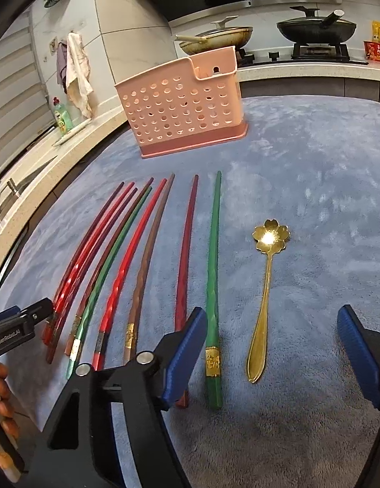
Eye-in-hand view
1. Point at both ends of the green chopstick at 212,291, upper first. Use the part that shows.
219,171 and 216,410
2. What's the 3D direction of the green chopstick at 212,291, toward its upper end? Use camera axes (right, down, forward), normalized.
[0.10, -0.75, 0.66]
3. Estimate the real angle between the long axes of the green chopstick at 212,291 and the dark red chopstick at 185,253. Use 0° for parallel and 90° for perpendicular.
1 degree
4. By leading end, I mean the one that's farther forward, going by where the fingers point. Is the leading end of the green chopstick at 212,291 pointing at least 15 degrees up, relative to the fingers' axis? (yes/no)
yes
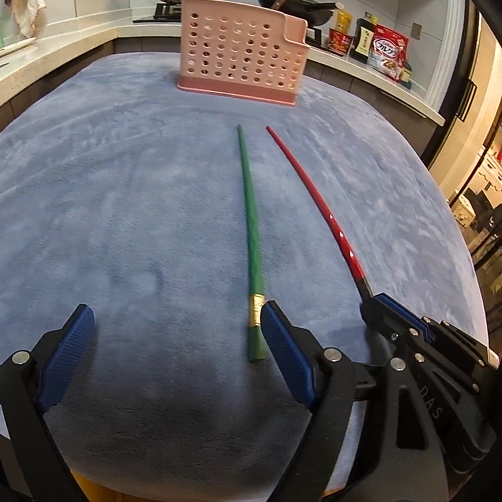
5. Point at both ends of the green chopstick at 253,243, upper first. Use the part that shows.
239,125 and 255,361
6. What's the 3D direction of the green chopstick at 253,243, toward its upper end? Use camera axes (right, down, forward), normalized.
[-0.05, -0.83, 0.56]
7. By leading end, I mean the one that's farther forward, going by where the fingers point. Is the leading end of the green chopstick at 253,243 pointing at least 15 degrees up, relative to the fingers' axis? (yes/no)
yes
